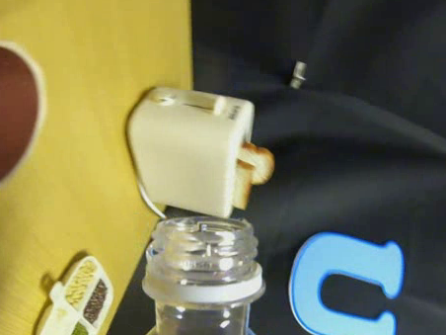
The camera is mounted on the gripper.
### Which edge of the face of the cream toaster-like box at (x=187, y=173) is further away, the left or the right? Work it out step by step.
Normal (right, down, forward): (-0.29, 0.66, -0.70)
Result: left

